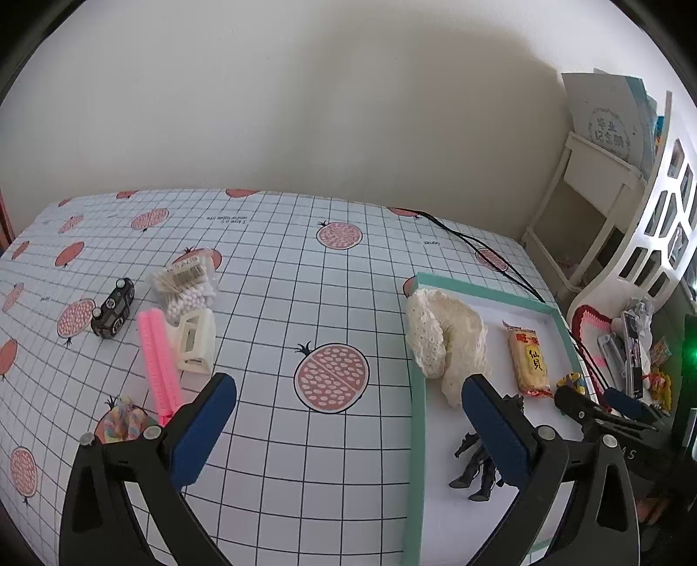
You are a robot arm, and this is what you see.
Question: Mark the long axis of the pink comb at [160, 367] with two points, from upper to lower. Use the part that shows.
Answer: [150, 309] and [175, 423]

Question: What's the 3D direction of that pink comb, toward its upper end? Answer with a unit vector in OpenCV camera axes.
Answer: (-0.36, -0.89, 0.30)

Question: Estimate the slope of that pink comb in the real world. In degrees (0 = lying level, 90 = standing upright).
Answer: 22°.

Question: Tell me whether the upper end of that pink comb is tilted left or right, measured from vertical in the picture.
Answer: Left.

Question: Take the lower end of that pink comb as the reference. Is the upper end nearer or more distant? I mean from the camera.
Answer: More distant.

